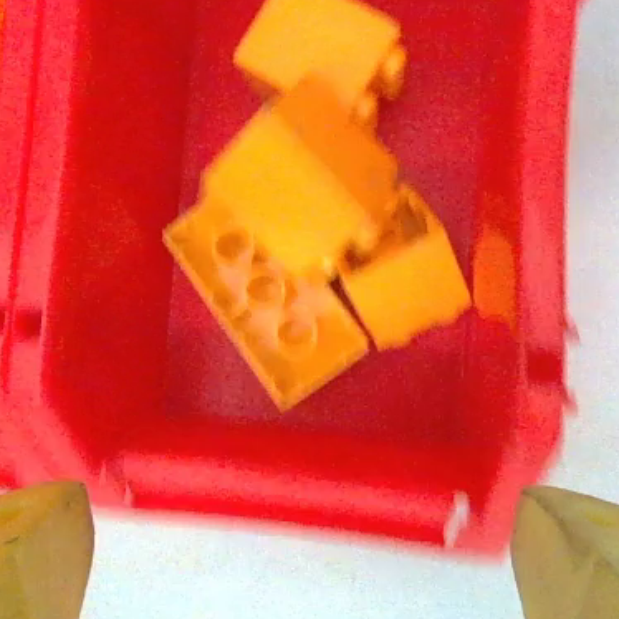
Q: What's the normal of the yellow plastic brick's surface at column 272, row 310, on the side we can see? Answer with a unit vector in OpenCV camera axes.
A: (-0.07, -0.02, -1.00)
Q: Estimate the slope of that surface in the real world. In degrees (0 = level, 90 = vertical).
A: 3 degrees
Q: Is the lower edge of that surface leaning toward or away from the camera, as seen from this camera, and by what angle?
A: Toward by 1 degree
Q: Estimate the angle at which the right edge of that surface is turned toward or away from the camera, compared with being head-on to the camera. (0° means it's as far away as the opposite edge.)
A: Toward by 7 degrees
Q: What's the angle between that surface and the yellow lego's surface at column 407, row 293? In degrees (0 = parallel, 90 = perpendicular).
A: 35 degrees
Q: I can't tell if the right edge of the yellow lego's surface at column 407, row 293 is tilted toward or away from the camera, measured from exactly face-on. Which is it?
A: Away
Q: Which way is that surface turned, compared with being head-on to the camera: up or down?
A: Down
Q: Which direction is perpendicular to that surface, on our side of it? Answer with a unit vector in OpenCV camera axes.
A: (0.21, 0.50, -0.84)
